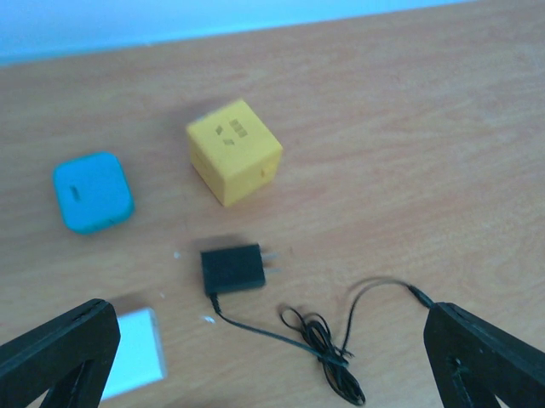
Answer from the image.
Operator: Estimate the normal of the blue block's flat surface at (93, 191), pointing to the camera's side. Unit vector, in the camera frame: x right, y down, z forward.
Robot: x=0.16, y=-0.37, z=-0.91
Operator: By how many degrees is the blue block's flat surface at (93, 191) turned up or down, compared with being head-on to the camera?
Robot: 25° up
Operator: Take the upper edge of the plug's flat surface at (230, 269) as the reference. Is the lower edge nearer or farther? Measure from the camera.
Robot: nearer
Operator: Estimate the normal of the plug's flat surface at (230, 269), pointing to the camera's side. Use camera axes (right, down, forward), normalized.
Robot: x=0.15, y=-0.38, z=-0.91
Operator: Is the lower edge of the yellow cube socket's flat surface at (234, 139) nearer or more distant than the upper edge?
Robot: nearer
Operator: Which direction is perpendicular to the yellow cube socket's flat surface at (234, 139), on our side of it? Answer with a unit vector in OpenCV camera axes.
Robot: x=0.15, y=-0.37, z=-0.92
